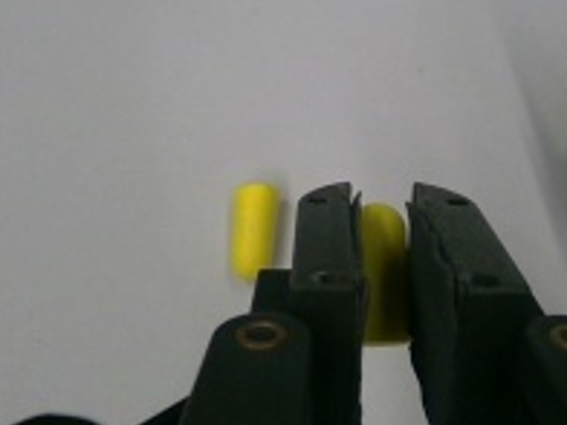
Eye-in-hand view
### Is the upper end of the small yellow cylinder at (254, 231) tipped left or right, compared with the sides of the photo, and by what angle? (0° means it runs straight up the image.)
5° right.

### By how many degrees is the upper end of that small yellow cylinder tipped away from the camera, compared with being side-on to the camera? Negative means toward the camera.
7

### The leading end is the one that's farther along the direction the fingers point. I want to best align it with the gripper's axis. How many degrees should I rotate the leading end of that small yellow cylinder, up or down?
Turn it 61° down.

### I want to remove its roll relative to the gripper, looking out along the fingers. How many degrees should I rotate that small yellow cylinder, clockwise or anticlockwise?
Turn it 4° anticlockwise.

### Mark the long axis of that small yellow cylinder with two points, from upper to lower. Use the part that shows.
(258, 182) and (249, 279)

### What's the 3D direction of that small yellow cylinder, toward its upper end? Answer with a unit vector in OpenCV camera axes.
x=0.08, y=-0.99, z=0.15

